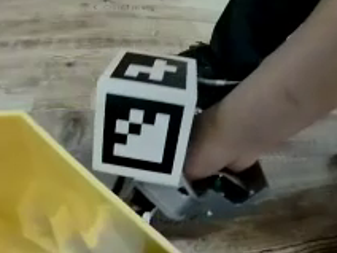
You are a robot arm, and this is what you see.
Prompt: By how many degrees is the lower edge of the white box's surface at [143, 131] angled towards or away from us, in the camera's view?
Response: 20 degrees away

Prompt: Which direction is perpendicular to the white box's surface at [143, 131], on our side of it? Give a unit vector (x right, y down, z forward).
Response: (-0.04, 0.32, -0.95)

